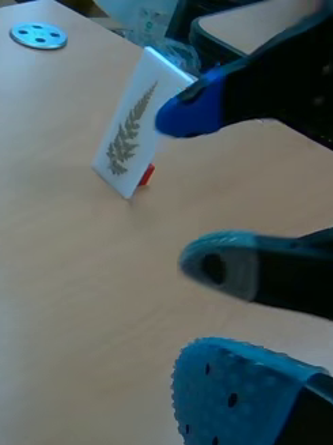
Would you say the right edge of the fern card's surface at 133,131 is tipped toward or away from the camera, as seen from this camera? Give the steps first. Normal (right, down, forward): x=-0.59, y=0.08, z=-0.81
Result: toward the camera
